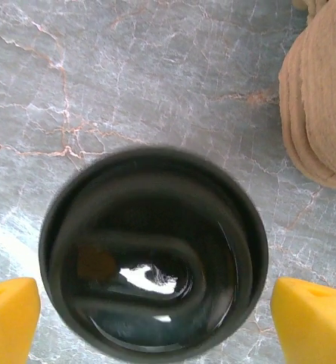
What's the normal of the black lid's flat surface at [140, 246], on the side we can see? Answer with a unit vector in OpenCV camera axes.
[0.03, 0.16, -0.99]

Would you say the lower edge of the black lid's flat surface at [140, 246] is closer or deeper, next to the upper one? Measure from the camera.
Deeper

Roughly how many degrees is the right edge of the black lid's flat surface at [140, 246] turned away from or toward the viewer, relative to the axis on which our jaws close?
Toward the viewer by 1 deg

